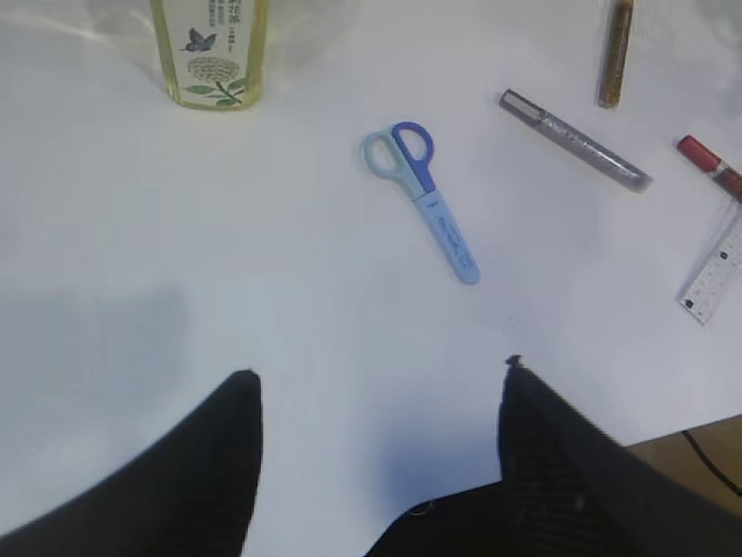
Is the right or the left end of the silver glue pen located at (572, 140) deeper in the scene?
right
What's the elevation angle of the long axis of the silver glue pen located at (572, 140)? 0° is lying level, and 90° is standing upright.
0 degrees
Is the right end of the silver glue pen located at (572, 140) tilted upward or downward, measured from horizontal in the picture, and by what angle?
down by 32 degrees
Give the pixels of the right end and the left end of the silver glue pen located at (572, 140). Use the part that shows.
(647, 187) and (502, 95)
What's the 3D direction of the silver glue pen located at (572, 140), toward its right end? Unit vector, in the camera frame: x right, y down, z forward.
x=0.86, y=0.51, z=0.09
